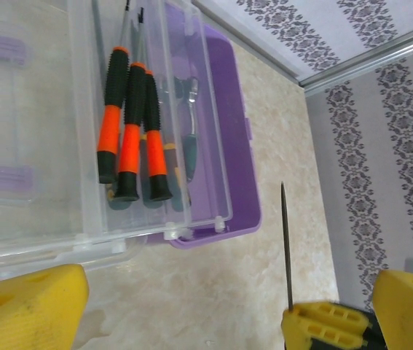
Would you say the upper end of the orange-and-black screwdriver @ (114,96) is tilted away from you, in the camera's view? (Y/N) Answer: Y
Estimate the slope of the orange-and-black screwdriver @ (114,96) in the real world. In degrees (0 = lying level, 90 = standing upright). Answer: 1 degree.
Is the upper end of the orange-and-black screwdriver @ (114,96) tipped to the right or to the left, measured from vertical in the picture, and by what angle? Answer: 8 degrees right.
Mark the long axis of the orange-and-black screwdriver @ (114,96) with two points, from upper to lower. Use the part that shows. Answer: (129,0) and (101,183)
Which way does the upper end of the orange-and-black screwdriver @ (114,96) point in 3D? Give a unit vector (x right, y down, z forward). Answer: (0.02, -0.94, 0.33)
